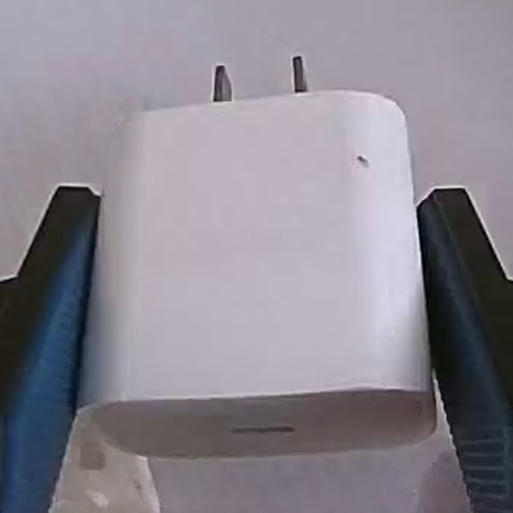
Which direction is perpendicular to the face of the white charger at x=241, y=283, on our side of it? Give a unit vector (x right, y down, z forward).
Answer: (-0.15, -0.37, -0.92)
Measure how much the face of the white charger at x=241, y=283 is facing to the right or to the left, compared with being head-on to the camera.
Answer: 10° left
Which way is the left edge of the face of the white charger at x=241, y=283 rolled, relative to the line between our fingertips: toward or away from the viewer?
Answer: away
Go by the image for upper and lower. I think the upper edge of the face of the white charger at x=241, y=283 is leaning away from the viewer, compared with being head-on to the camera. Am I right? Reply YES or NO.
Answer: YES
